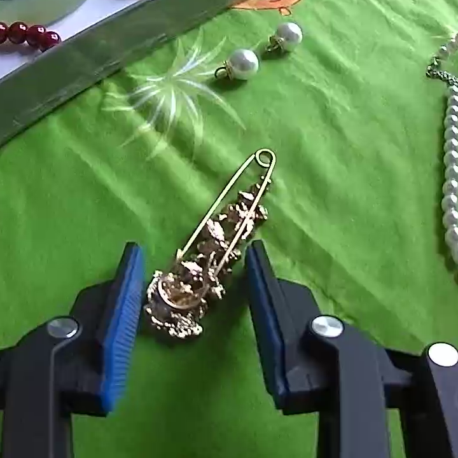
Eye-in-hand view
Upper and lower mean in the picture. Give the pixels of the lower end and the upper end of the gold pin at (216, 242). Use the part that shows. (161, 333) and (269, 149)
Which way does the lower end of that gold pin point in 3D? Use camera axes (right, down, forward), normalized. (-0.46, 0.80, -0.39)
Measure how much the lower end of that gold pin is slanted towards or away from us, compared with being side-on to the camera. 22 degrees towards
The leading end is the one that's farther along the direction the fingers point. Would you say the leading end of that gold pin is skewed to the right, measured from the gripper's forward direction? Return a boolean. True
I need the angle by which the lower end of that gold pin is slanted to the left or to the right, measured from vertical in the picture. 31 degrees left
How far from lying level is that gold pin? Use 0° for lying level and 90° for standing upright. 2 degrees
